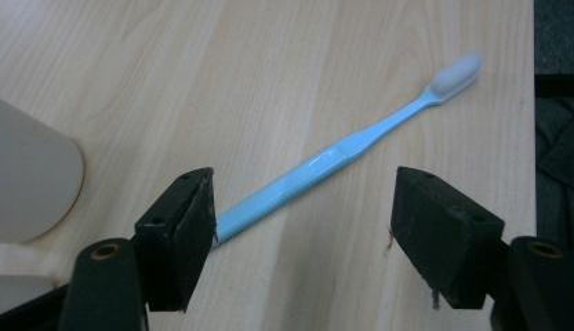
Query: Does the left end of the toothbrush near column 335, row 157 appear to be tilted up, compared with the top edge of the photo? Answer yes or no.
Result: No.
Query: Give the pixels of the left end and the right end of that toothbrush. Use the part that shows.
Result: column 206, row 237 and column 486, row 62
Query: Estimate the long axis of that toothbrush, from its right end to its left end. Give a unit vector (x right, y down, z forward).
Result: (-0.85, 0.53, -0.06)
